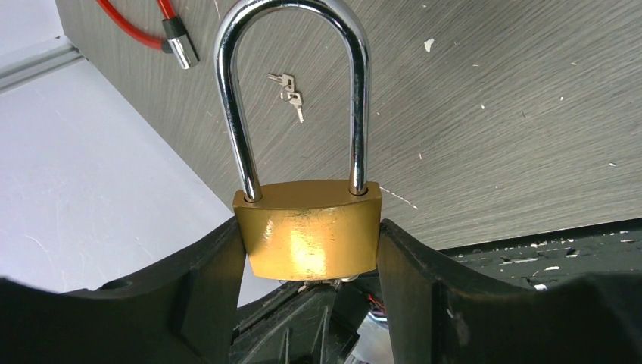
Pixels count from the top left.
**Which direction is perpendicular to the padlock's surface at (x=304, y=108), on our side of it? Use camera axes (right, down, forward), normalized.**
(-0.58, 0.60, -0.55)

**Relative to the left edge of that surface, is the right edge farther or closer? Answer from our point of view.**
closer

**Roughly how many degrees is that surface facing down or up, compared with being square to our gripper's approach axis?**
1 deg up

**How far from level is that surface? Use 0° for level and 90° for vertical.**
0 deg

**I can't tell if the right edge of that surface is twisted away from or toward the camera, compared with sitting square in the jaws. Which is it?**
toward the camera

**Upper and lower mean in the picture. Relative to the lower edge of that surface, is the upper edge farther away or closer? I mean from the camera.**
closer

